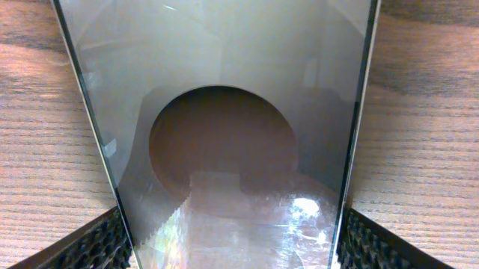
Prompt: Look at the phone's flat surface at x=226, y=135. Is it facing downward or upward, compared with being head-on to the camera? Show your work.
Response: Normal (right, down, forward): (-0.03, 0.39, -0.92)
Result: Down

